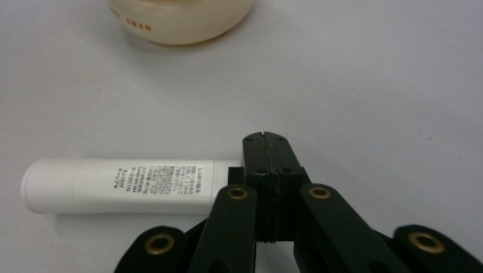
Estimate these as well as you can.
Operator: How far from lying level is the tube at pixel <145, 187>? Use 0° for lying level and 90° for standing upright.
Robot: 1°
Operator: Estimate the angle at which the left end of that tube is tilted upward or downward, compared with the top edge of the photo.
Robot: Down by 1°
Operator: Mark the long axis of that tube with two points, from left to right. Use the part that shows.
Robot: <20, 188> and <239, 185>
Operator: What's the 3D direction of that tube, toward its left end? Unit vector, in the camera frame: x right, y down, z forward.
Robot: x=-1.00, y=0.02, z=0.01
